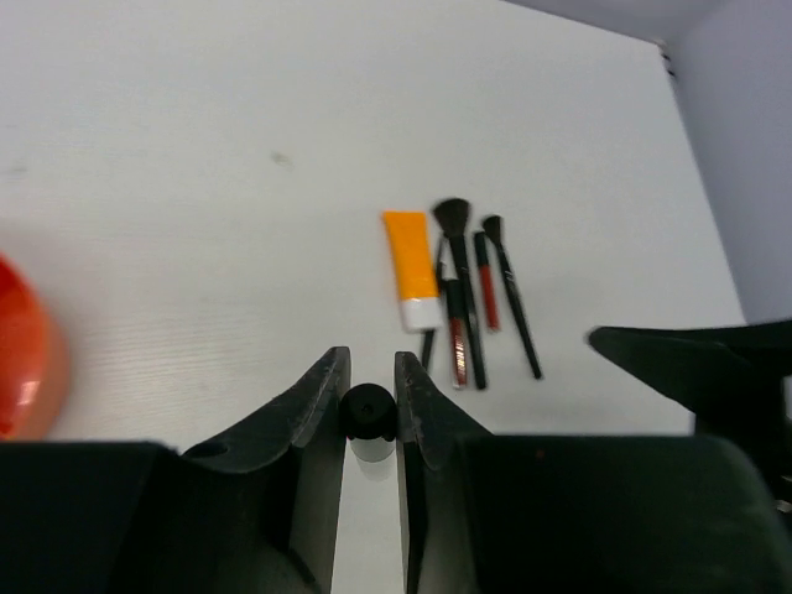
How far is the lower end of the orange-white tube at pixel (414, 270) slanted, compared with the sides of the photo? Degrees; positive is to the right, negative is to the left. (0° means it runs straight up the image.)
7

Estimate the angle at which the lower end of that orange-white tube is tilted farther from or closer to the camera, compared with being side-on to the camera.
22 degrees closer

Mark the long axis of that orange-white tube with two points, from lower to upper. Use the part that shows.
(421, 330) and (406, 208)

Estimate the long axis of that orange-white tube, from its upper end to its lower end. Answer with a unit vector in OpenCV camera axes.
x=0.10, y=0.94, z=-0.32

